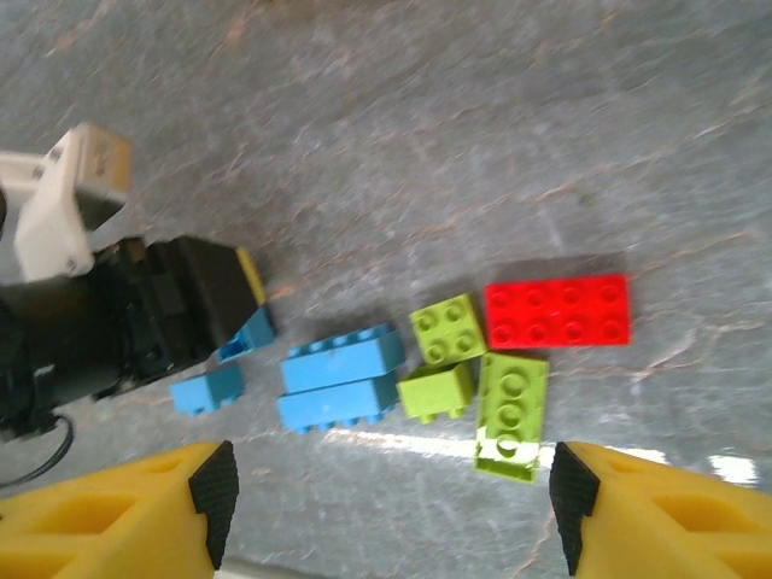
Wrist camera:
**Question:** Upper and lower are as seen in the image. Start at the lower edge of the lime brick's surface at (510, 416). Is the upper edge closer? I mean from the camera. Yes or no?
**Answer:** Yes.

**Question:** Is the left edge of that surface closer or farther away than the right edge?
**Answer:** Farther away.

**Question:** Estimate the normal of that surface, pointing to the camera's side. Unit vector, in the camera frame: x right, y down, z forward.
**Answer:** x=-0.47, y=0.13, z=-0.87

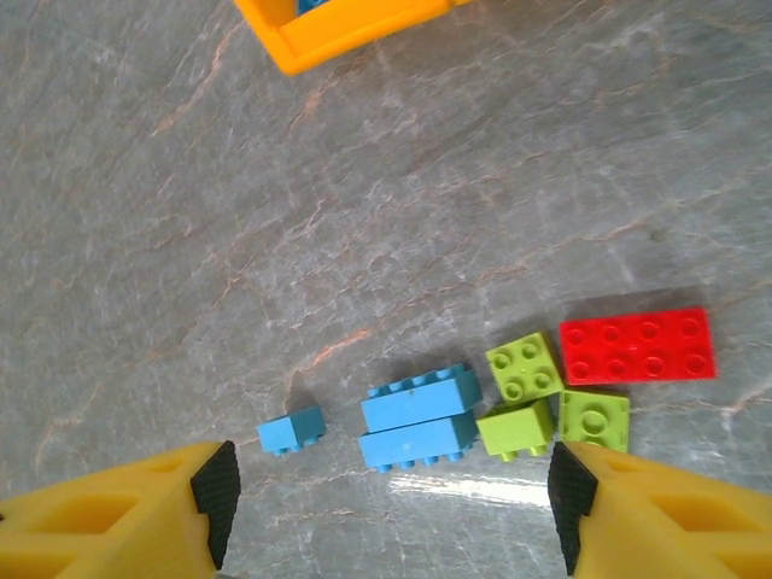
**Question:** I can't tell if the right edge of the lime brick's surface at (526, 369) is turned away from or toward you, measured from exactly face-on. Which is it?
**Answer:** Toward me.

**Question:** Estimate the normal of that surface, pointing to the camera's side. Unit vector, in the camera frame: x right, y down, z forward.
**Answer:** x=-0.50, y=0.00, z=-0.87

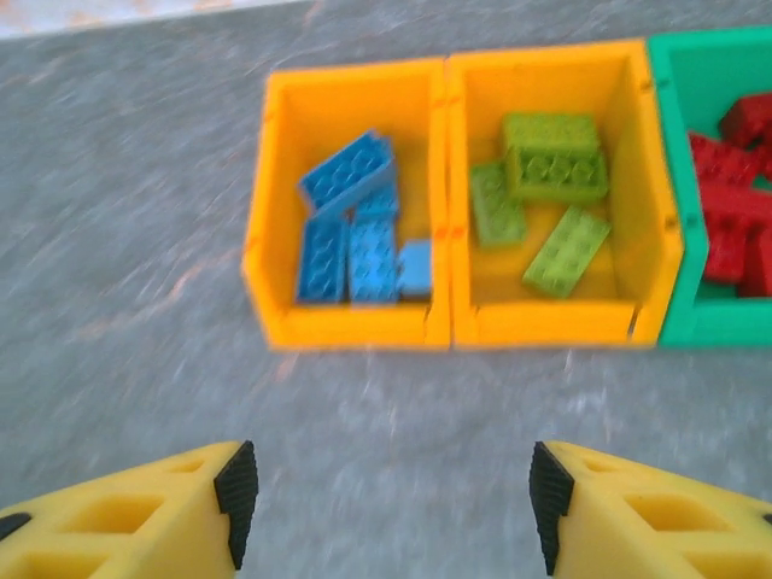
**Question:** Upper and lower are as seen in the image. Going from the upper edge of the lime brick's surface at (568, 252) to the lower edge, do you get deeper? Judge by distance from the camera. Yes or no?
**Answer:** No.

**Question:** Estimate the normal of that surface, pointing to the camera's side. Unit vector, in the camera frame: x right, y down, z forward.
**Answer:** x=-0.15, y=-0.28, z=-0.95

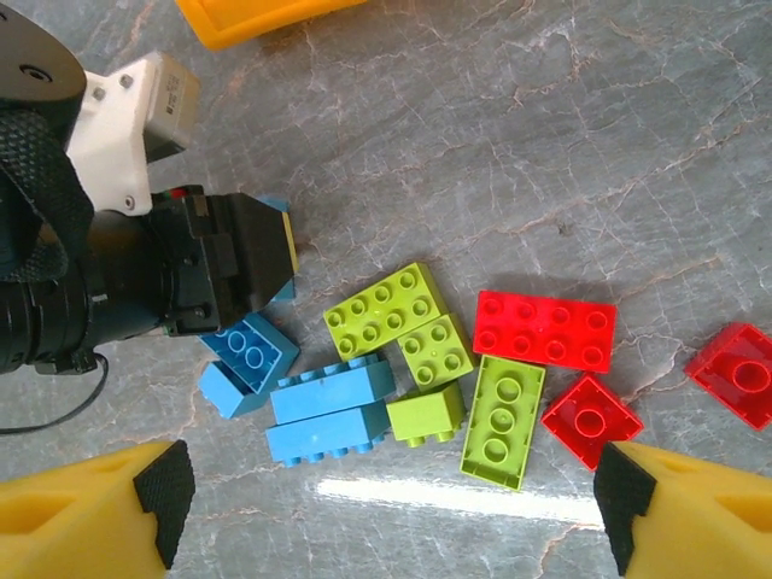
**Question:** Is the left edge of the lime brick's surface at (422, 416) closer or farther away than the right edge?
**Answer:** Farther away.

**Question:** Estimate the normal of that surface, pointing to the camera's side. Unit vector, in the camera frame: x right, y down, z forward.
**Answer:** x=-0.40, y=0.01, z=-0.92

